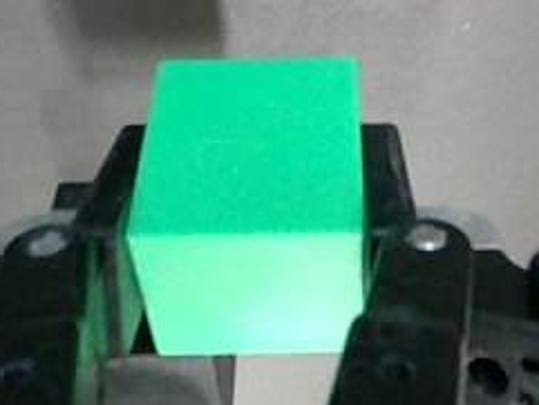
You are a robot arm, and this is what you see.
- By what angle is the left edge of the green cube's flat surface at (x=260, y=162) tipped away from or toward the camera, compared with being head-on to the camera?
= Away by 3 deg.
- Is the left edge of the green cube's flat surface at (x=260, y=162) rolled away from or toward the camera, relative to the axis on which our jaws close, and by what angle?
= Toward by 1 deg.
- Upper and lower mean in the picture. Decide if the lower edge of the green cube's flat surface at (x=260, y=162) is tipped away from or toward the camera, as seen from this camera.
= Toward.
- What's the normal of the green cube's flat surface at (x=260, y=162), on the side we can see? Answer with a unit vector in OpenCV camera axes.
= x=-0.04, y=-0.59, z=-0.81
